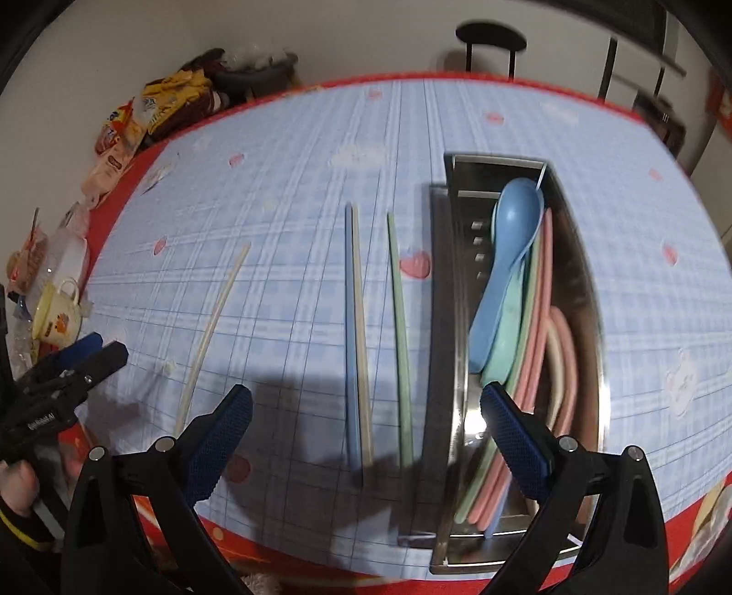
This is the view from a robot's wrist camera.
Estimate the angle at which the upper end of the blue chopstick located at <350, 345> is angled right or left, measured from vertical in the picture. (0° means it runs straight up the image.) 1 degree left
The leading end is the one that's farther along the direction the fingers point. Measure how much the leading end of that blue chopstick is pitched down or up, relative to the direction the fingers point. 51 degrees up
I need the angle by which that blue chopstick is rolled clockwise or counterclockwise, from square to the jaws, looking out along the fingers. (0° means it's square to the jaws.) 3 degrees counterclockwise
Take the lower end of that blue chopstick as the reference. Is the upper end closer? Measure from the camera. No
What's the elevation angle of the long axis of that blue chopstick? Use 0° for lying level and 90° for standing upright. 0 degrees
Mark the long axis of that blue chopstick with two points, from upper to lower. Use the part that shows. <349, 203> and <355, 485>
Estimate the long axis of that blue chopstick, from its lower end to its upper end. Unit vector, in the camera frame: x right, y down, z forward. (-0.04, -0.90, 0.43)
